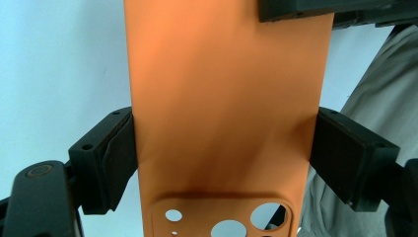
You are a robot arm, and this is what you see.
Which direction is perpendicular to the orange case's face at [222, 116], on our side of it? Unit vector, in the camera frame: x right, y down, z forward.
(0.01, 0.27, -0.96)
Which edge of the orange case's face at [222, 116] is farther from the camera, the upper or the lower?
the lower edge
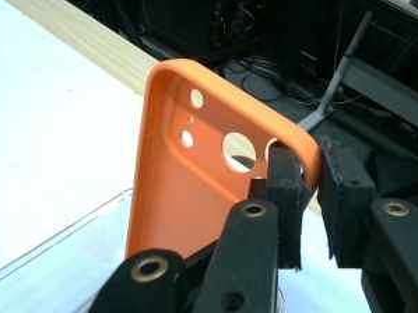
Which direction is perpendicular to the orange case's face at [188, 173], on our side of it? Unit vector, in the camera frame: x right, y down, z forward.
(-0.59, 0.32, -0.74)
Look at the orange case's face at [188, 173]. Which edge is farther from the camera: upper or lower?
the lower edge
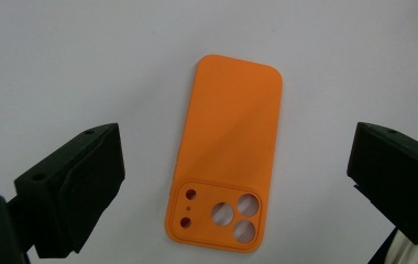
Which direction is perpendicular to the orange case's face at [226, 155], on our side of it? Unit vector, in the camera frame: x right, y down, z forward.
(0.06, -0.21, -0.98)
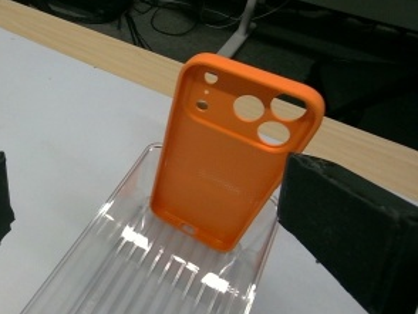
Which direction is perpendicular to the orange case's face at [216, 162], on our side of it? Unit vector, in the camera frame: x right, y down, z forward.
(-0.34, 0.58, -0.74)
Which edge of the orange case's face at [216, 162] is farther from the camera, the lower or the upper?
the lower edge
